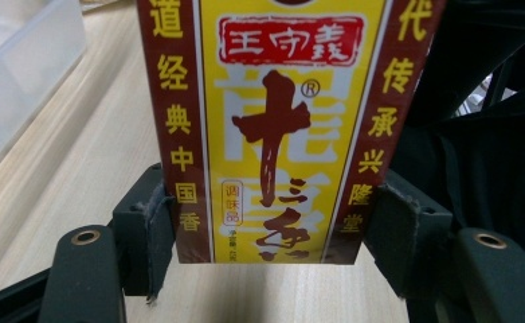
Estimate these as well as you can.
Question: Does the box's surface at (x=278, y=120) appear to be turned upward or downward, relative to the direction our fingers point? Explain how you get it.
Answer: Normal (right, down, forward): [0.05, 0.57, -0.82]
Fingers: [-0.07, -0.30, 0.95]
Result: Down.

